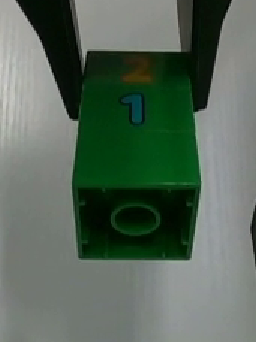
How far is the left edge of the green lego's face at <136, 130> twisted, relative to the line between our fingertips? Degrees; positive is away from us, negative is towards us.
-2

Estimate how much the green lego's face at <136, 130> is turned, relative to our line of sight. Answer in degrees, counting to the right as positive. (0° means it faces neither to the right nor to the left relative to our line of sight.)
1

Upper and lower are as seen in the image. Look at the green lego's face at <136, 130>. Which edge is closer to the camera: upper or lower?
The lower edge.

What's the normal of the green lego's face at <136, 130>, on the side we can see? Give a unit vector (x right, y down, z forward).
x=0.00, y=-0.70, z=-0.71

